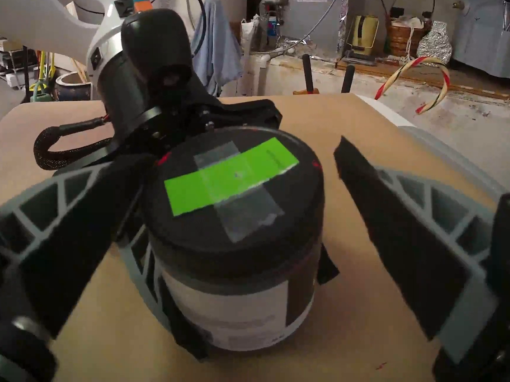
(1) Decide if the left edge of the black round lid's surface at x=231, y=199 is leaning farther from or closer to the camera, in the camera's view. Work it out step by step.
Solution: Normal (right, down, forward): x=-0.12, y=-0.62, z=-0.78
Result: farther
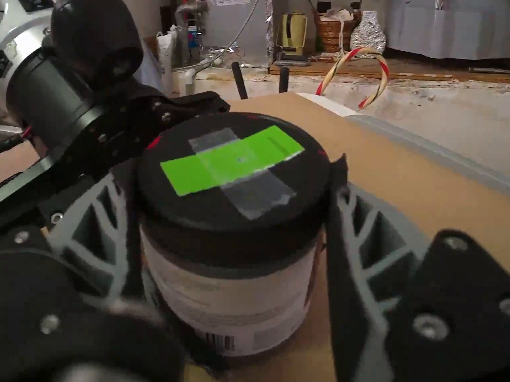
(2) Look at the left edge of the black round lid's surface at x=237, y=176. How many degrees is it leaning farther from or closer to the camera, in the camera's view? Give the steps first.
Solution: Normal (right, down, forward): x=0.03, y=-0.68, z=-0.73
Result: 0°
